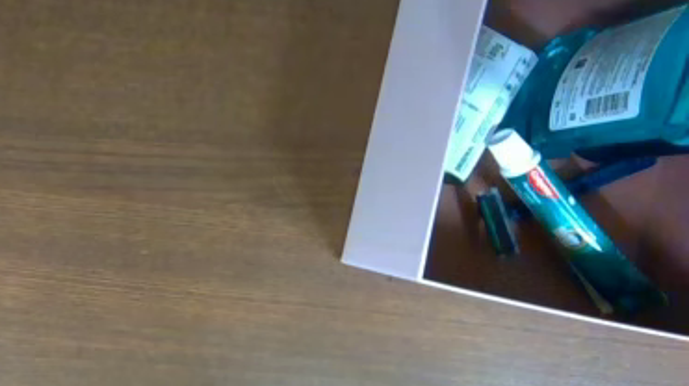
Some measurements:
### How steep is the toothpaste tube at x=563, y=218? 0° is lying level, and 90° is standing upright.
5°

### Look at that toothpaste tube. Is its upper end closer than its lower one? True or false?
true

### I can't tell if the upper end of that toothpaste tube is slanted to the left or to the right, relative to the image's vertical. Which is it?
left

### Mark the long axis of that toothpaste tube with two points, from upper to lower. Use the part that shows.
x=496, y=131 and x=638, y=314

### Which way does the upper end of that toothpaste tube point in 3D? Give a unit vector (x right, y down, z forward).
x=-0.59, y=-0.74, z=-0.32

